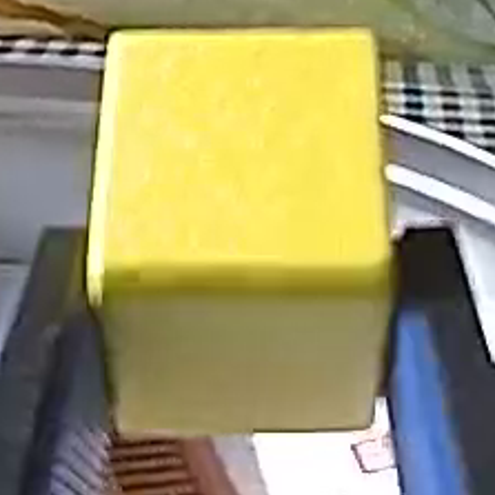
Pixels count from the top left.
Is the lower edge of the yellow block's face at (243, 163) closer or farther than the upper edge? Closer.
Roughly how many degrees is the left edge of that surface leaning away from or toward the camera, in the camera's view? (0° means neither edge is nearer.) 2 degrees away from the camera.
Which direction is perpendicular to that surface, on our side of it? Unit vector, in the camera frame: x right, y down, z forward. [-0.03, -0.53, -0.85]
